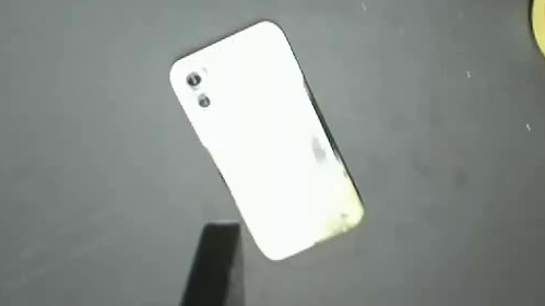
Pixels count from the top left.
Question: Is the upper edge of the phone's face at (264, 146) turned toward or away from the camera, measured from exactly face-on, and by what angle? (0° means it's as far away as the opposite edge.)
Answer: 18° toward.

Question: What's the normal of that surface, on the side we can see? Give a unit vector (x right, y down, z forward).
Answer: [0.04, 0.31, -0.95]

